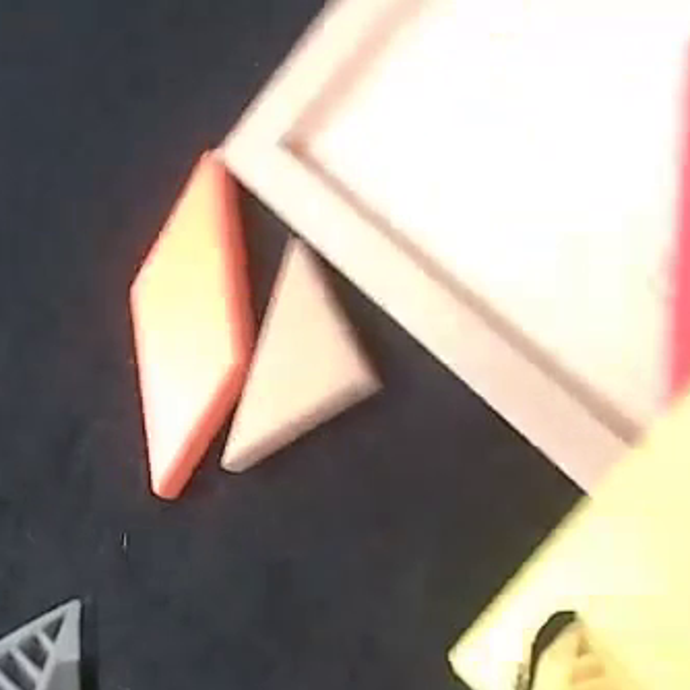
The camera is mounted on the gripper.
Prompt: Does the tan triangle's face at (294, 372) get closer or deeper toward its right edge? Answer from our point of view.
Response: closer

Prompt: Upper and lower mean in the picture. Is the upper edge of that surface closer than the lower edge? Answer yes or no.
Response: no

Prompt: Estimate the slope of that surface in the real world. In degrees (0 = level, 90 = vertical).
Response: 3°

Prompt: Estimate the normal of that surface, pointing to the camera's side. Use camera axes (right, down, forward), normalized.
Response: x=-0.38, y=-0.22, z=-0.90

